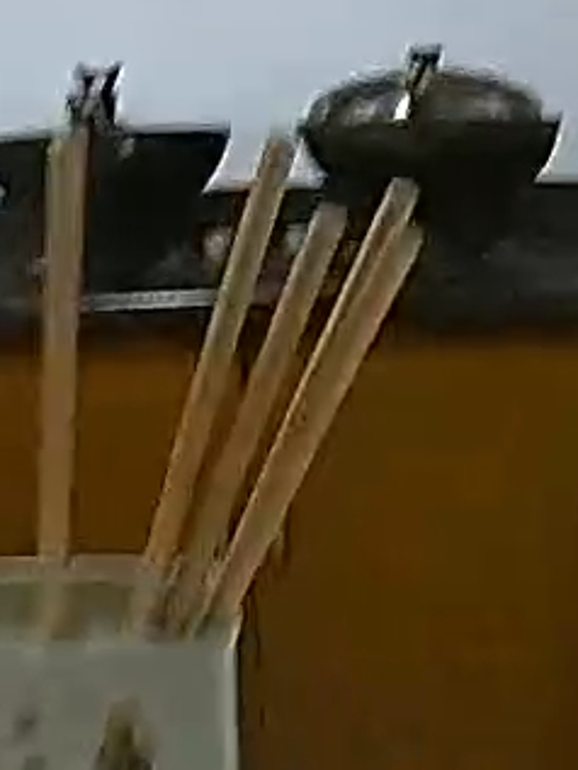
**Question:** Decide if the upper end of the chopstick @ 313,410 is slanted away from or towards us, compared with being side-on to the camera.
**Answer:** Towards.

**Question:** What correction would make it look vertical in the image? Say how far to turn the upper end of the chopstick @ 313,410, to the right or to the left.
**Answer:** Turn it 25° left.

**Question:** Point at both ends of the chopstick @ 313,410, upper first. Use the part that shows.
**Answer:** 418,186 and 208,635

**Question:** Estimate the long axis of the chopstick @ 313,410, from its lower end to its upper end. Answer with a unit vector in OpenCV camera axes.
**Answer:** x=0.36, y=-0.80, z=-0.48

